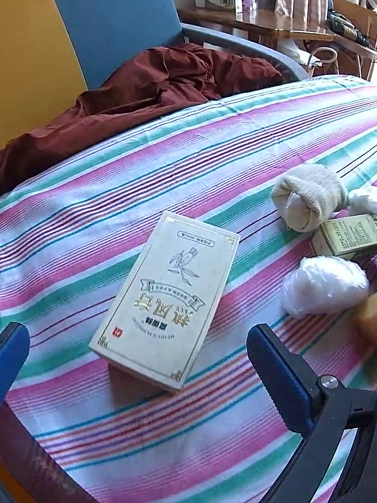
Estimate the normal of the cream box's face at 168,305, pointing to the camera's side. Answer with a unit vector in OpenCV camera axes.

[0.05, -0.50, -0.86]

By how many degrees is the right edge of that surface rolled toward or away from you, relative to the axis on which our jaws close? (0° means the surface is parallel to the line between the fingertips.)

Toward by 7°

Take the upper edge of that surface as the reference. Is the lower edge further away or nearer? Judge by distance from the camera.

Nearer

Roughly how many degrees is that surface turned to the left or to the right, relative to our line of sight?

0°

